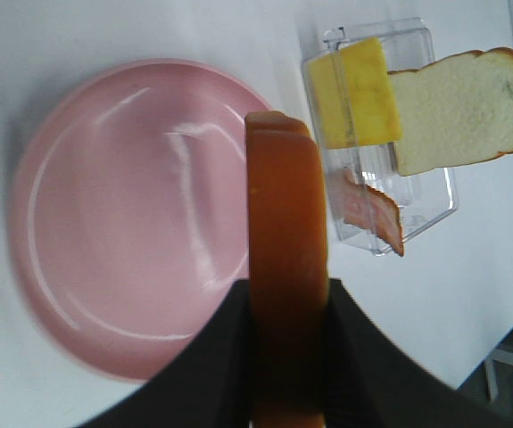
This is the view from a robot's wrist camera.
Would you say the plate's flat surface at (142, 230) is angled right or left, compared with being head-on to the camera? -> right
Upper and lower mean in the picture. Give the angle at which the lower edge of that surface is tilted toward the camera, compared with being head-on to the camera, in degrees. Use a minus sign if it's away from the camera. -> -4
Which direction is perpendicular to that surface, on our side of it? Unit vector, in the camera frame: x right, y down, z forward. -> (0.58, 0.03, -0.81)
